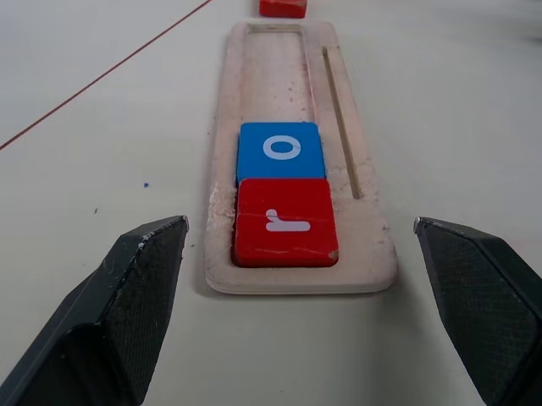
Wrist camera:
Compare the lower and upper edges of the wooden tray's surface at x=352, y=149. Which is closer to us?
Lower.
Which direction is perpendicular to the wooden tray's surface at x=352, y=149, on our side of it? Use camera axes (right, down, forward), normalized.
(0.03, -0.62, -0.78)
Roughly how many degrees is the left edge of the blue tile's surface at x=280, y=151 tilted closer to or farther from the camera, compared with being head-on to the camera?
4° closer.
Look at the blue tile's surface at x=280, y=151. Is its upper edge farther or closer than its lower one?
Farther.
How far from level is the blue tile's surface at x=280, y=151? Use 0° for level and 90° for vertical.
1°.
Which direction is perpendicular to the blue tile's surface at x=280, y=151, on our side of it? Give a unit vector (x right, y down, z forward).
(0.02, -0.62, -0.79)
